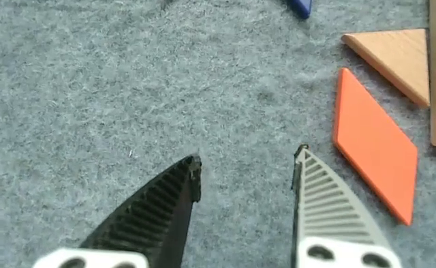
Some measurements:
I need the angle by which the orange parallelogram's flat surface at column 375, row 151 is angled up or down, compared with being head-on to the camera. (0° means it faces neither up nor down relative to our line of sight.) 4° down
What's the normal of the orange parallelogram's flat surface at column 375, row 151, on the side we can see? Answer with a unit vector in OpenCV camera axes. x=-0.08, y=0.03, z=-1.00
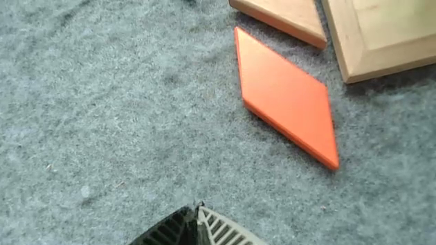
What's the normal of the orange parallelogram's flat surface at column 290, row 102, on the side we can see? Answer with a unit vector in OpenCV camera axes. x=-0.13, y=-0.27, z=-0.96
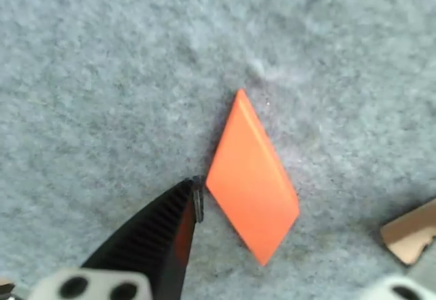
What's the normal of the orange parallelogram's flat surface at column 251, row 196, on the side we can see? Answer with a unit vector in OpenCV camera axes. x=-0.07, y=0.50, z=-0.86
